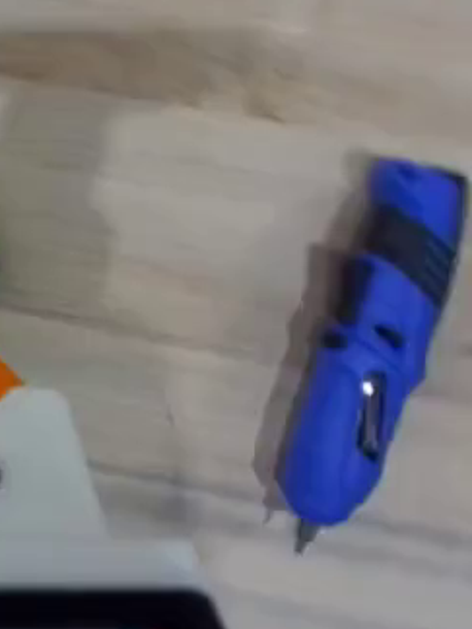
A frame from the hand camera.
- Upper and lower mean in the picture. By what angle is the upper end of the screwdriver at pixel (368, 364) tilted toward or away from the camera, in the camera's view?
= toward the camera by 7°
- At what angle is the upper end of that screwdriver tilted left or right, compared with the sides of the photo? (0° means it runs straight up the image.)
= right by 20°
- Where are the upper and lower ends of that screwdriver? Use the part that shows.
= (442, 165) and (298, 552)
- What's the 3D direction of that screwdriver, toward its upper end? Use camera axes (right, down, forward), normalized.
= [0.29, -0.95, -0.10]
